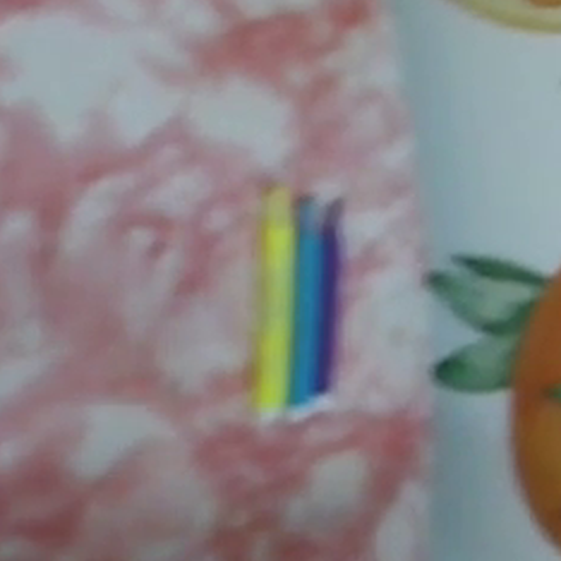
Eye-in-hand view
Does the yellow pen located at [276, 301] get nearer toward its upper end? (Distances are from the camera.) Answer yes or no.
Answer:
No
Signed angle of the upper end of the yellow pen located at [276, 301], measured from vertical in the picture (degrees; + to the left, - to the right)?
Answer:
-2
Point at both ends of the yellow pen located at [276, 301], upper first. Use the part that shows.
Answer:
[277, 188] and [270, 413]
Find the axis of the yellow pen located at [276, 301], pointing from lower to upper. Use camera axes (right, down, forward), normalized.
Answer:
[0.00, -0.98, 0.19]
